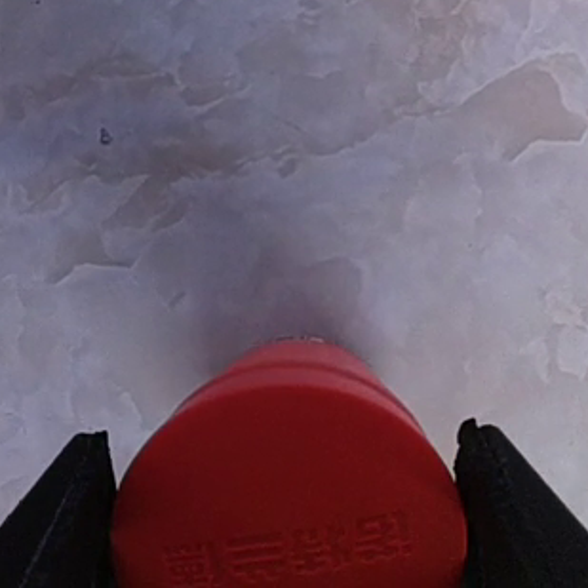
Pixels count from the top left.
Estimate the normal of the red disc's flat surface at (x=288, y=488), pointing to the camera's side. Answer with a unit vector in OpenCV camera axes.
(-0.03, -0.07, -1.00)
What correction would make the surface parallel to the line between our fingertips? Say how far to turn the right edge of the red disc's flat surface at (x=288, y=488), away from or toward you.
Turn it away from me by 3°.
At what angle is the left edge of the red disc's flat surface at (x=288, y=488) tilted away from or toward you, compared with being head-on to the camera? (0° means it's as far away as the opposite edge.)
Away by 3°.
